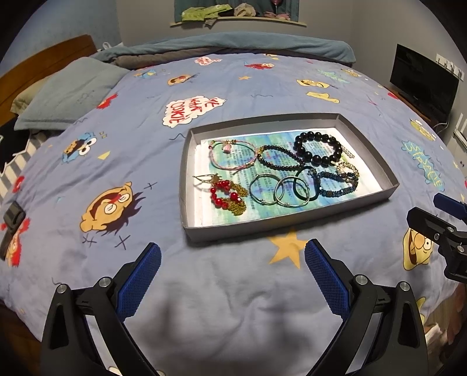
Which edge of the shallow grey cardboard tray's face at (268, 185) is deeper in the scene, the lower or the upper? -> Upper
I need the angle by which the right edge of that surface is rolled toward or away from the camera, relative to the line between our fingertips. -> Toward by 6 deg
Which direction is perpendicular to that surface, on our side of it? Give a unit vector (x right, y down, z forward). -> [-0.08, -0.63, -0.77]
